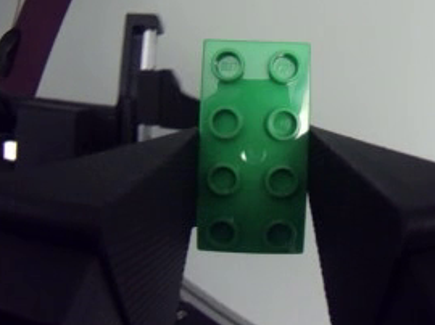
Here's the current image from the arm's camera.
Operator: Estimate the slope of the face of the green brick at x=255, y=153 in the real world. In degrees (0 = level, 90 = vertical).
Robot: 30 deg
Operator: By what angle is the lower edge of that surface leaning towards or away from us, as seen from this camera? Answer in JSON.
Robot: {"direction": "away", "degrees": 9}
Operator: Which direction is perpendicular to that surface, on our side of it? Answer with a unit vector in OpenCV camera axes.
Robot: [-0.10, 0.17, -0.98]
